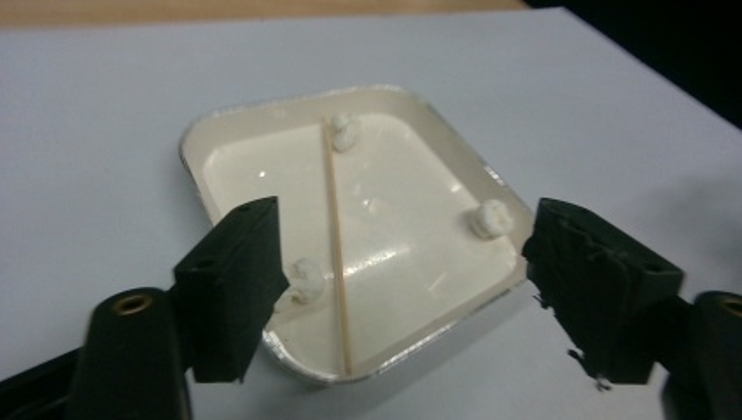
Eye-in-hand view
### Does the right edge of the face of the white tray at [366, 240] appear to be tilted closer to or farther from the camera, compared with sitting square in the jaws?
farther

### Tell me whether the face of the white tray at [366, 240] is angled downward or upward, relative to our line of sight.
up

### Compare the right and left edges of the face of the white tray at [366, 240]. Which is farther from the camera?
right

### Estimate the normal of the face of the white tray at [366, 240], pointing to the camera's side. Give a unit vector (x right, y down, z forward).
(0.23, -0.60, -0.76)

